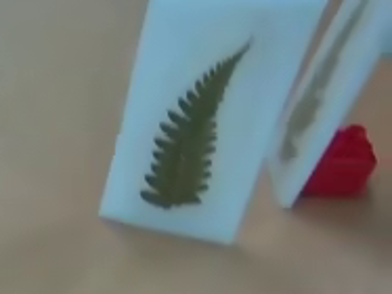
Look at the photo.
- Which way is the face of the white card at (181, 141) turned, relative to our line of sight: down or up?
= Down
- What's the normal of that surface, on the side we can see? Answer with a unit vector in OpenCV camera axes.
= (-0.08, 0.42, -0.90)
